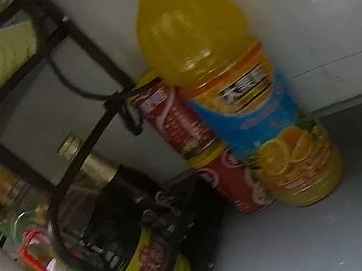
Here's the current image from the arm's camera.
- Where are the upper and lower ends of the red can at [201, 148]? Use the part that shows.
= [143, 86] and [261, 211]
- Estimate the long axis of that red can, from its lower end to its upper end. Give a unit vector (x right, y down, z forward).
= x=-0.69, y=-0.71, z=-0.16
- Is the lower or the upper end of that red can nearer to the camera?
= The upper end.
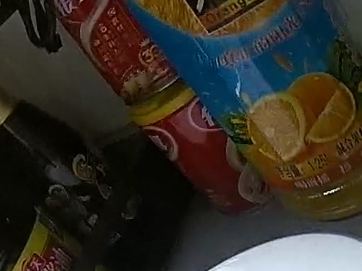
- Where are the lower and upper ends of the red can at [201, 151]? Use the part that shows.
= [253, 213] and [150, 89]
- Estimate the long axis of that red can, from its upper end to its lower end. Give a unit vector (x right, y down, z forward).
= x=0.60, y=0.70, z=0.40
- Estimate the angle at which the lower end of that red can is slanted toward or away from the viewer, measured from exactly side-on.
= 27° away from the viewer.
